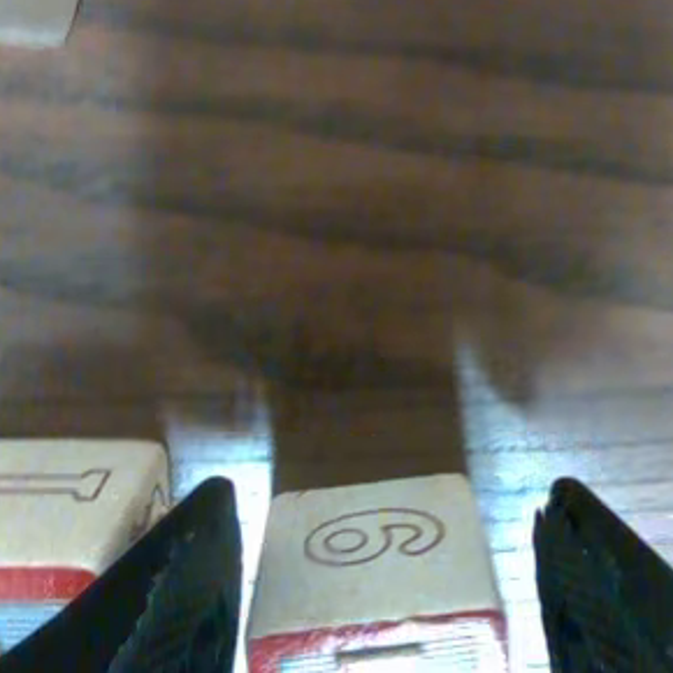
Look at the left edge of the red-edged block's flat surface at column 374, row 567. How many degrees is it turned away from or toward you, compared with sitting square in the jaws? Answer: Away from me by 6 degrees.
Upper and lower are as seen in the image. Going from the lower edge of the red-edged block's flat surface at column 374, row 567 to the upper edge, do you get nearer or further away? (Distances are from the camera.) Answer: Further away.
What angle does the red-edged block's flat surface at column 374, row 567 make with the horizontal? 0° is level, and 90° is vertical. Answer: 87 degrees.
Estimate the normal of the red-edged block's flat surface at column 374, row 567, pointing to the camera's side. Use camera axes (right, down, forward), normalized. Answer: x=-0.12, y=-0.92, z=-0.37
